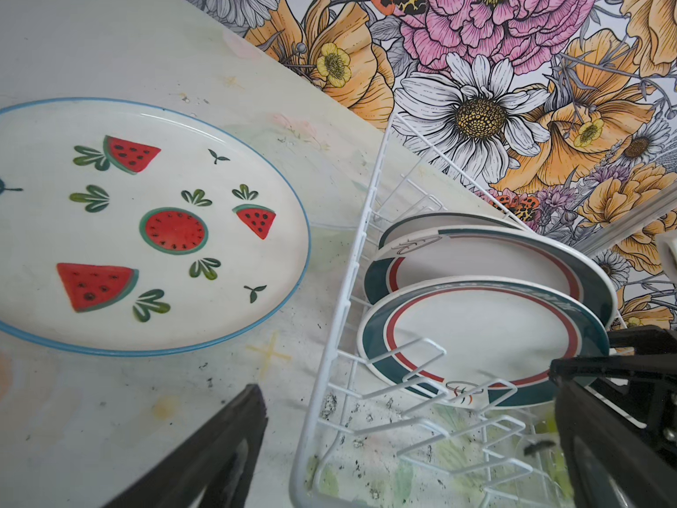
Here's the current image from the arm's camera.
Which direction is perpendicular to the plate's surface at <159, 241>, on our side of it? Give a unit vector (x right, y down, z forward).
[0.45, -0.54, -0.71]
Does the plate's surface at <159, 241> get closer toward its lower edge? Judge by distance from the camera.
yes
